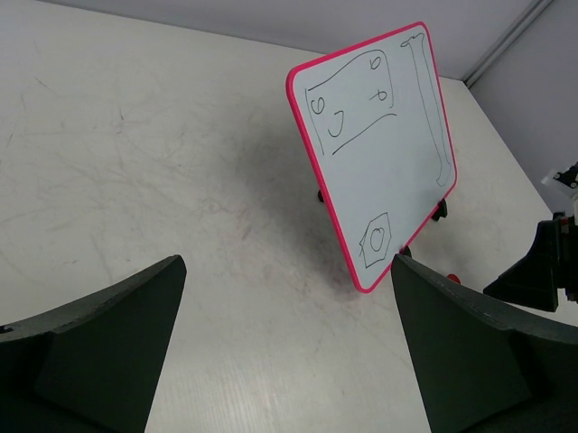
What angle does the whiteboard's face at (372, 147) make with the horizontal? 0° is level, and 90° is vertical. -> 36 deg.
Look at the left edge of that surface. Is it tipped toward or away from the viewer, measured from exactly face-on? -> Toward.
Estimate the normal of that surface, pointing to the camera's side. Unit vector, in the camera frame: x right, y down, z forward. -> (0.70, 0.01, -0.72)
